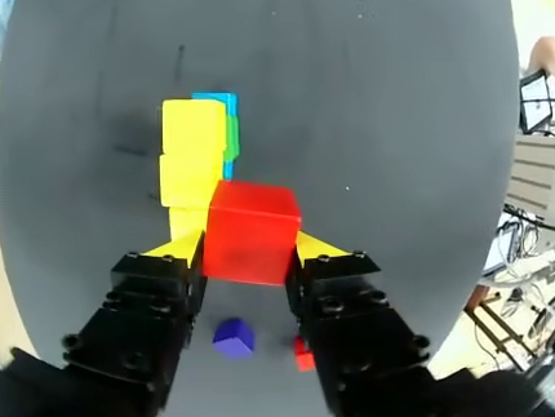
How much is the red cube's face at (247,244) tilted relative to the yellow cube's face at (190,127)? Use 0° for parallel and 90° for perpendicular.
4 degrees
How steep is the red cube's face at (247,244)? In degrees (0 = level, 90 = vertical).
5 degrees
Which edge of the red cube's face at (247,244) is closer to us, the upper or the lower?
Upper
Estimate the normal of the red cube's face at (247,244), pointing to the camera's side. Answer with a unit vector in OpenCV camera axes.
(0.07, 0.37, -0.93)
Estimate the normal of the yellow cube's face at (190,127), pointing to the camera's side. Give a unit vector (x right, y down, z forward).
(0.05, 0.30, -0.95)
